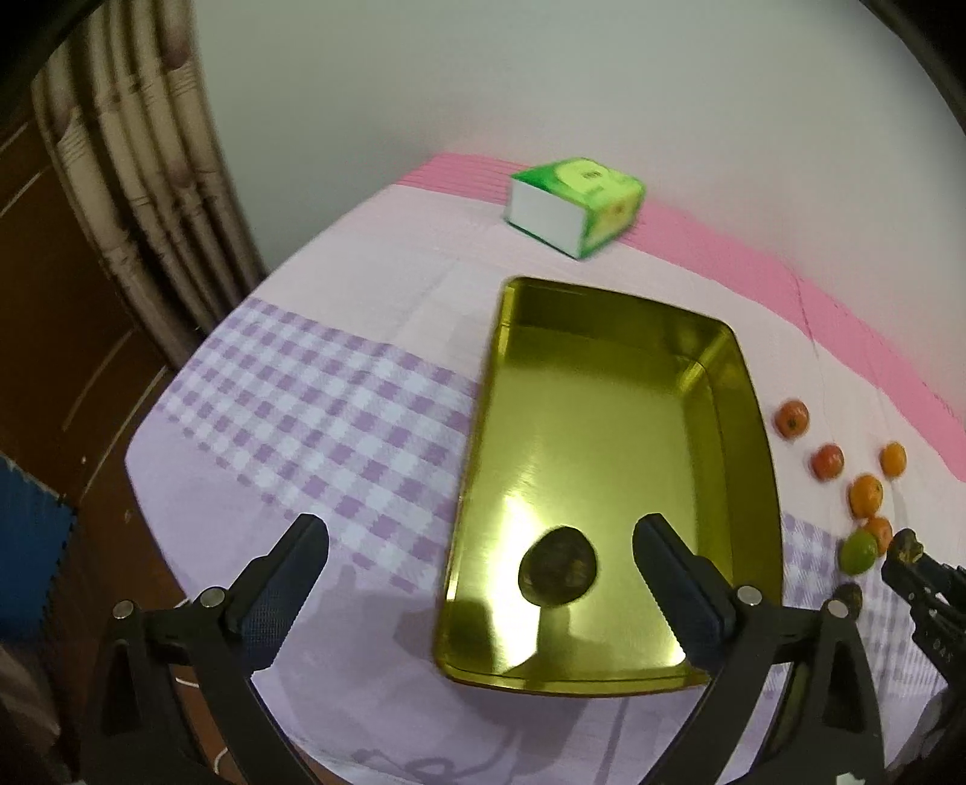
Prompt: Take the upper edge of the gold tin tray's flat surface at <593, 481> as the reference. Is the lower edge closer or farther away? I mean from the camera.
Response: closer

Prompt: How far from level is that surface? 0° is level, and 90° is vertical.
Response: 1 deg

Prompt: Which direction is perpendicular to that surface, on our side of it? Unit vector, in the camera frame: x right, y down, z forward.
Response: [0.04, -0.56, -0.83]

